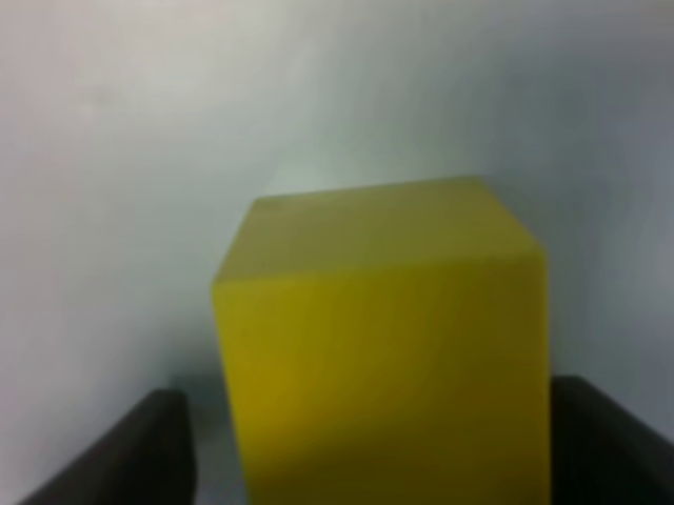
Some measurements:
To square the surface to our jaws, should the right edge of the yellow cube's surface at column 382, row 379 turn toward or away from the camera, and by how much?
0°.

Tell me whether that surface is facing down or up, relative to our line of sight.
Down.

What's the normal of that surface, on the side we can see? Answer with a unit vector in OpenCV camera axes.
x=0.03, y=0.29, z=-0.96

